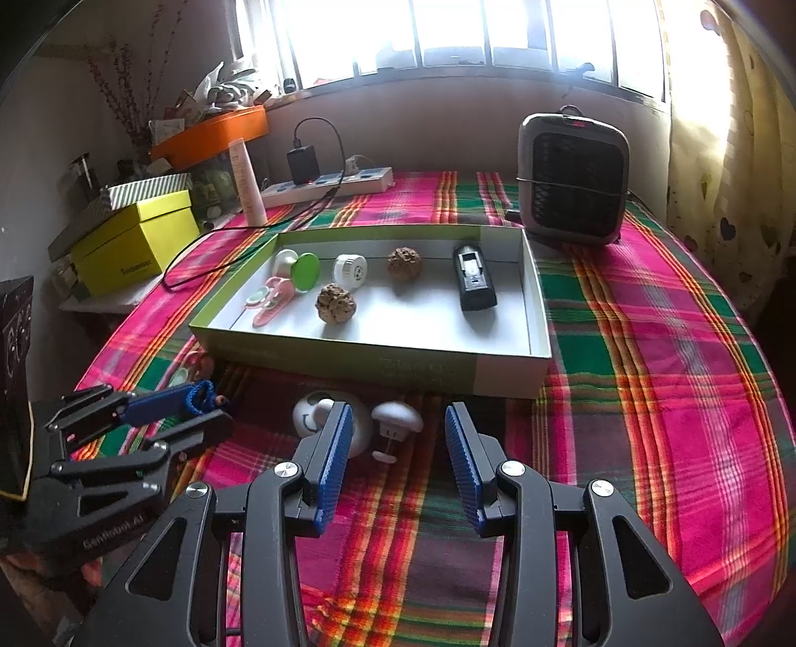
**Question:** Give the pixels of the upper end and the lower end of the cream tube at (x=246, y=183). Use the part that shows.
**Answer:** (x=236, y=140) and (x=258, y=226)

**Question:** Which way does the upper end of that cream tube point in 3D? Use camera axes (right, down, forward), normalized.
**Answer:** [-0.10, -0.78, -0.61]

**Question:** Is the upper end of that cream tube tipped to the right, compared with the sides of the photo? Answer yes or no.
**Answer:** No.

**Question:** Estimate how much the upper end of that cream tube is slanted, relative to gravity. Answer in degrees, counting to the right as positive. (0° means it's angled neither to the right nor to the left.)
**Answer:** 3

